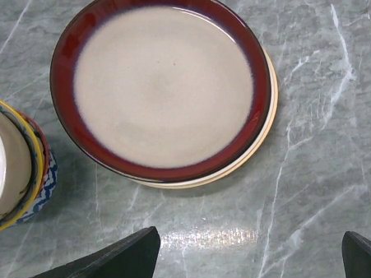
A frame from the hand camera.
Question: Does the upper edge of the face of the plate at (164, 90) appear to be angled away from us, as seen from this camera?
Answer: Yes

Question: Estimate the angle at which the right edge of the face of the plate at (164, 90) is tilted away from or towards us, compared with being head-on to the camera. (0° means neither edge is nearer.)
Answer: Towards us by 7°

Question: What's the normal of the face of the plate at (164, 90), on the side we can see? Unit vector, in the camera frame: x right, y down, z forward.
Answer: [-0.06, -0.34, -0.94]

